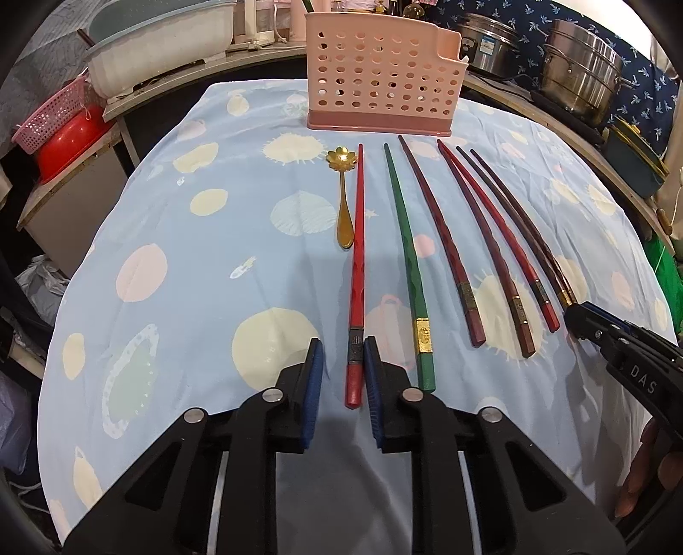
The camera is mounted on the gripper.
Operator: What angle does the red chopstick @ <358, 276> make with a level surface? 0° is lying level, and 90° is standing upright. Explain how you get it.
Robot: Ends: upper <360, 144>; lower <352, 408>
Axis, lower to upper (right, down, forward): (0.06, -0.81, 0.59)
Up: (0.05, -0.56, -0.82)
Result: 1 degree
